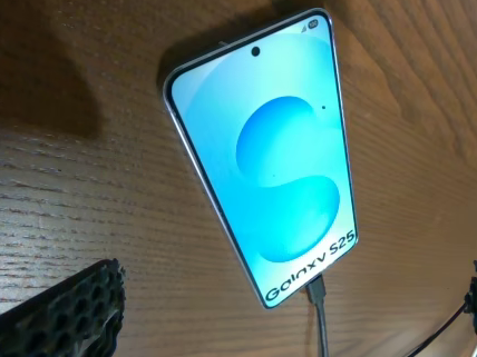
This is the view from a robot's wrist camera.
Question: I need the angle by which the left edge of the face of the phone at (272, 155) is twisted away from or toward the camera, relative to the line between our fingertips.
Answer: Toward the camera by 35°

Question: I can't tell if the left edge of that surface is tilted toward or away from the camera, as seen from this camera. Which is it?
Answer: Toward the camera

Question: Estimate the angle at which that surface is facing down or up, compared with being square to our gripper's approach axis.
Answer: Down by 4°

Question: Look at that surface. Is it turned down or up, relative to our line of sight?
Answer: Down

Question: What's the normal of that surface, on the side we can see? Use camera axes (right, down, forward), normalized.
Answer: x=0.47, y=0.45, z=-0.76

